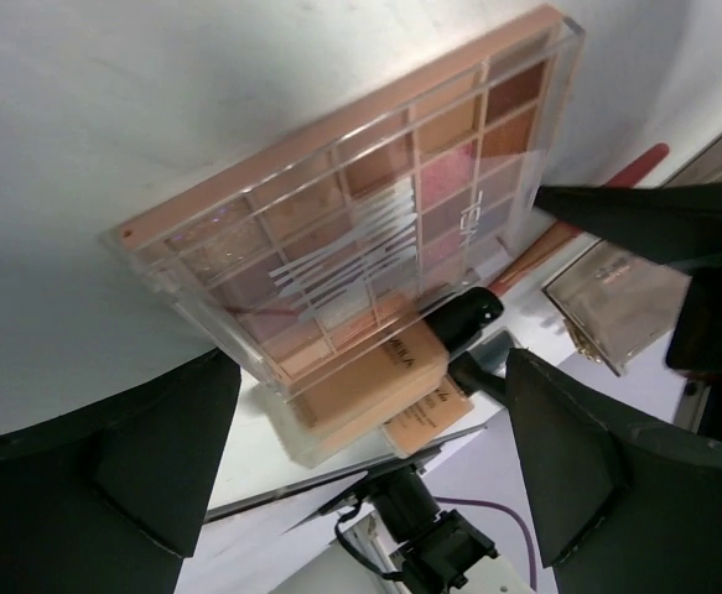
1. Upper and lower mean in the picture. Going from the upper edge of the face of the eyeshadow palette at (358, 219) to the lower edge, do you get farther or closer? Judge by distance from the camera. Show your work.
Normal (right, down, forward): x=0.52, y=0.71, z=-0.47
Result: farther
